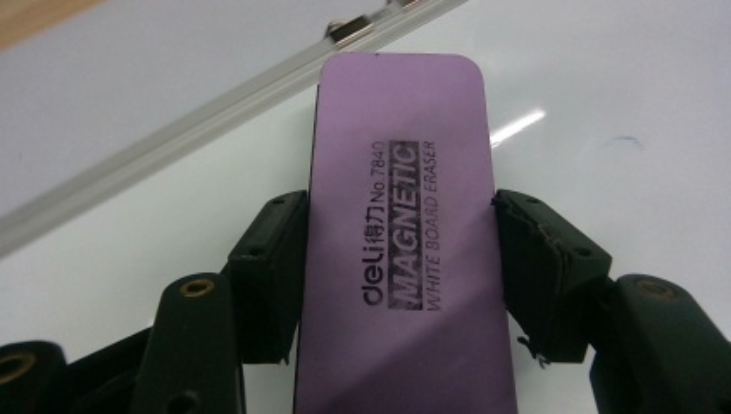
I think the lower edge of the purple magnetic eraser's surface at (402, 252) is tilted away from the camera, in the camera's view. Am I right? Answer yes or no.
no
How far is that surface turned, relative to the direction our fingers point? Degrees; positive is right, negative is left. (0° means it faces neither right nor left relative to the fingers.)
0
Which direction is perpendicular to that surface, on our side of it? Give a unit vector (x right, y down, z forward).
[0.00, -0.34, -0.94]
